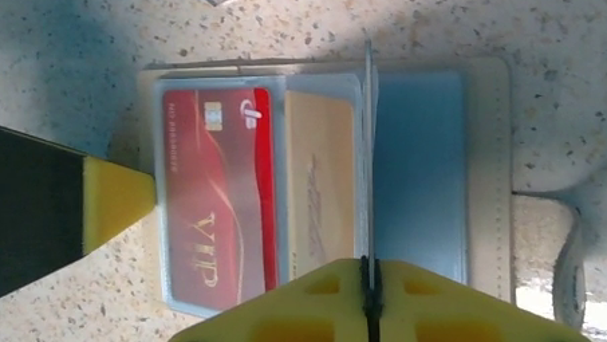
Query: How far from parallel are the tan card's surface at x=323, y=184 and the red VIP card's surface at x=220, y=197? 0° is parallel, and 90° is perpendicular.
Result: 1°
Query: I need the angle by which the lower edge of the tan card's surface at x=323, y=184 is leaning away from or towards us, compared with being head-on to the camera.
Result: Away by 13°
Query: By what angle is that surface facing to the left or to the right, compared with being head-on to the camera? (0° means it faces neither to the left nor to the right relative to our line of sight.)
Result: Left by 34°
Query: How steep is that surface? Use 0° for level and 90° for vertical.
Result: 1°
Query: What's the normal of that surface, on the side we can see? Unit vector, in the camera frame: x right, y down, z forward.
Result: x=-0.57, y=0.16, z=-0.80
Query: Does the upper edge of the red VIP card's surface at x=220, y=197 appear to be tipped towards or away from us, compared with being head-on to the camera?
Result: Towards
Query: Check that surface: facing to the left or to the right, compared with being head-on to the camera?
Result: Left
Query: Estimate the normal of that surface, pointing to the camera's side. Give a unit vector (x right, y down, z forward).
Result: x=-0.56, y=0.17, z=-0.81
